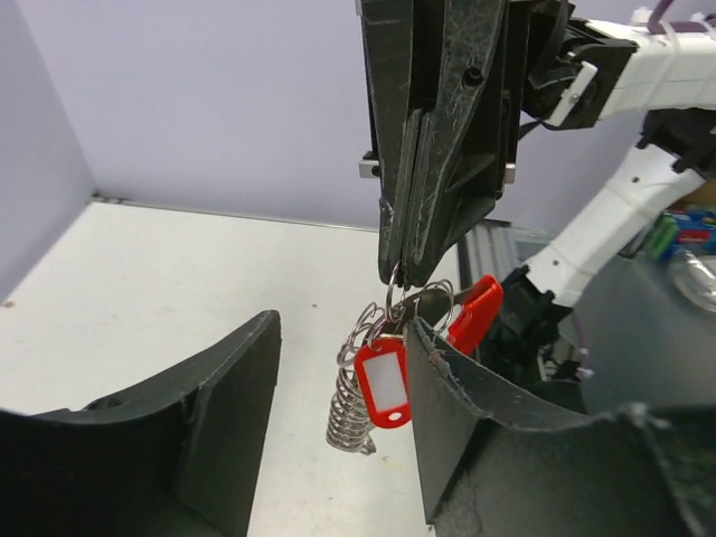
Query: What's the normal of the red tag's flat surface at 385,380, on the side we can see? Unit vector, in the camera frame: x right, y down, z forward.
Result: x=-0.15, y=0.26, z=-0.95
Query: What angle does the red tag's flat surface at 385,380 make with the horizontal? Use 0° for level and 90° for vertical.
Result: 61 degrees
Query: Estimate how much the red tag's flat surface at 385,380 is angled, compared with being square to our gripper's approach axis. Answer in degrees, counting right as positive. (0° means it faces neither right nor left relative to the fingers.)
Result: -10
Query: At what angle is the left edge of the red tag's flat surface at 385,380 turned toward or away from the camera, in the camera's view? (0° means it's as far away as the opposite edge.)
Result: 6 degrees away from the camera
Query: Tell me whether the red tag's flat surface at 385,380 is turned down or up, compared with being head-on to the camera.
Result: Down
